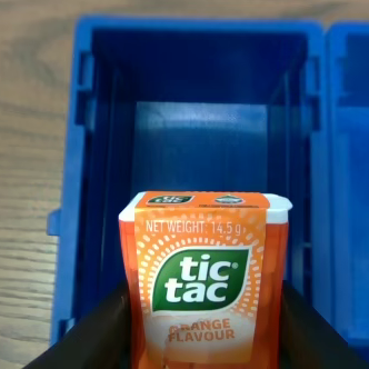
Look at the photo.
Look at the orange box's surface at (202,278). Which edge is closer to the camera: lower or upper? The upper edge.
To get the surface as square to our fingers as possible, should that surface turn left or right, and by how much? Turn it 3° left.
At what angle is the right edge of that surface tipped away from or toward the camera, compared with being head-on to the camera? 0°.
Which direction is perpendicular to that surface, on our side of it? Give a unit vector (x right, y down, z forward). x=-0.05, y=0.22, z=-0.97
